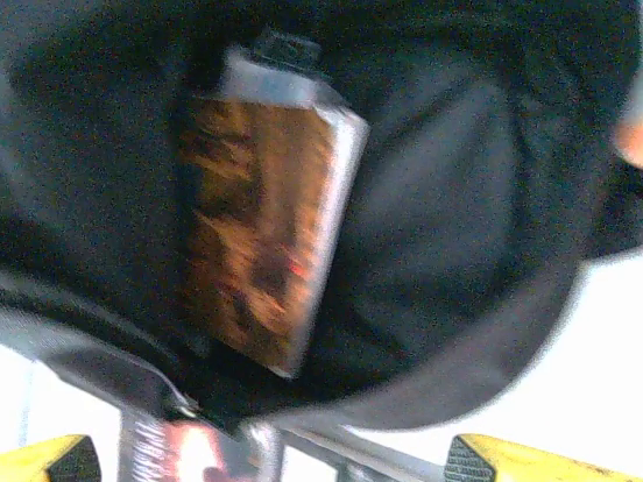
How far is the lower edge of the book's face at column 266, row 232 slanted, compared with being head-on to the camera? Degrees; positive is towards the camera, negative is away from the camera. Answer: -5
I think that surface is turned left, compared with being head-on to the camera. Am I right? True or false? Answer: True
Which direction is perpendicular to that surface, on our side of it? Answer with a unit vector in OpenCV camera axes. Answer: (-0.53, 0.08, -0.85)
